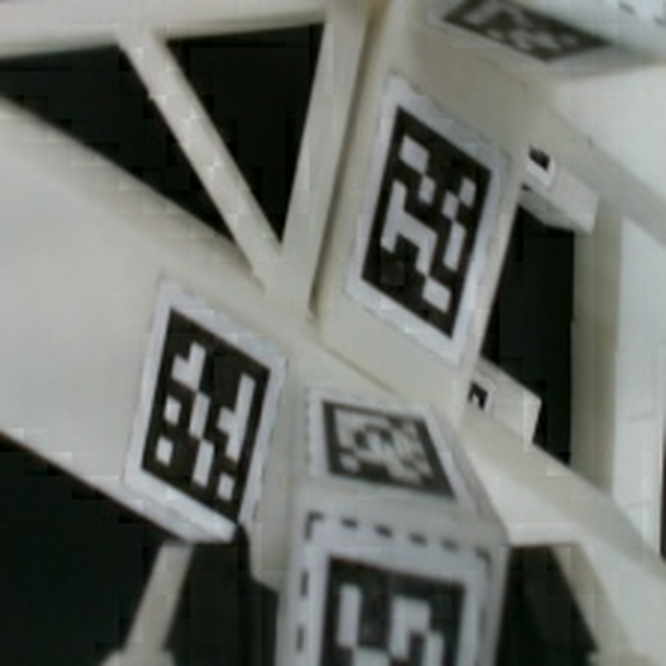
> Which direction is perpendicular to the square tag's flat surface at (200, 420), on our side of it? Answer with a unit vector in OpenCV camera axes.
(0.06, 0.21, -0.98)
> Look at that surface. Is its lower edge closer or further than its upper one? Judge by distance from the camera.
Further
